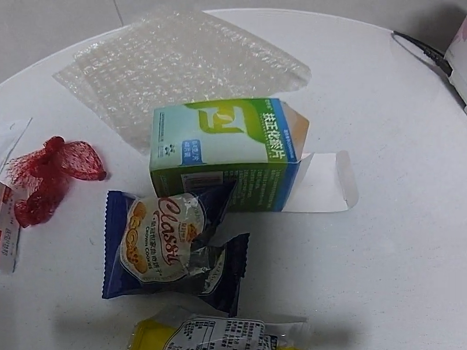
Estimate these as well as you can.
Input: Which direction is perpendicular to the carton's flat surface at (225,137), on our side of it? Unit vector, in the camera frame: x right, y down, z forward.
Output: [0.04, -0.52, -0.85]
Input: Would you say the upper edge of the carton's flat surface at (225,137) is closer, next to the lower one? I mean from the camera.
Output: Nope.
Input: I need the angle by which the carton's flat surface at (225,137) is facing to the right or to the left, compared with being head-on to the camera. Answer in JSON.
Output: {"direction": "none", "degrees": 0}
